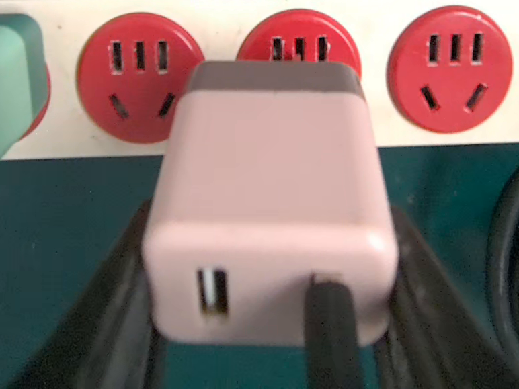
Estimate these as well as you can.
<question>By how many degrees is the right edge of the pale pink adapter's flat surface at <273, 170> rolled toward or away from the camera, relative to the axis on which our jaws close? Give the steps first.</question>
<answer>Normal (right, down, forward): x=0.00, y=-0.62, z=-0.78
Line between the fingertips: x=1.00, y=0.00, z=-0.03
Result: away by 1°</answer>
